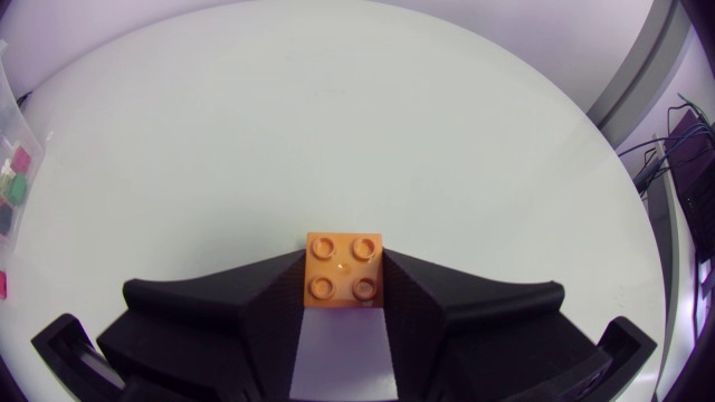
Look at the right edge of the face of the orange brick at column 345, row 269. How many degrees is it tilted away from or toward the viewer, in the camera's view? away from the viewer by 2 degrees
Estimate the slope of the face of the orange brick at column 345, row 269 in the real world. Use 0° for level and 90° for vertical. 9 degrees
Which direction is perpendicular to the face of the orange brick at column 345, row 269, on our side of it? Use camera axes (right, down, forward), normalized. [0.07, -0.31, -0.95]
